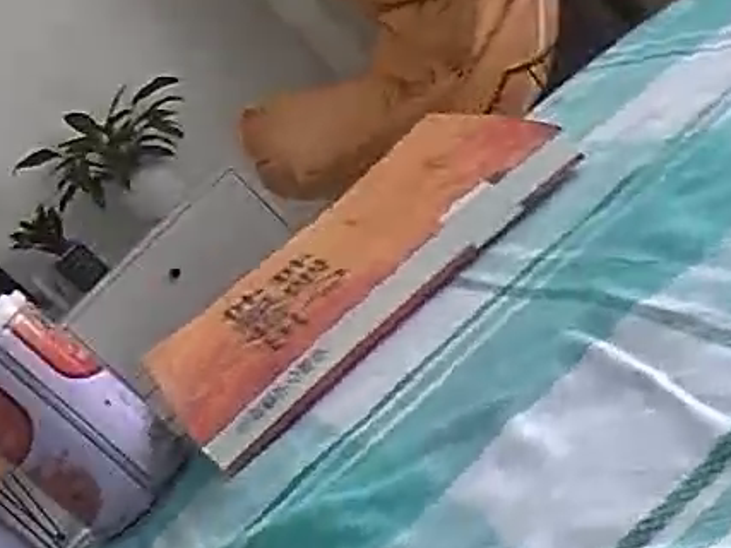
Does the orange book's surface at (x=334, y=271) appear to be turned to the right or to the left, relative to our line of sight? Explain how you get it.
Normal (right, down, forward): x=-0.61, y=-0.72, z=-0.34
Result: left

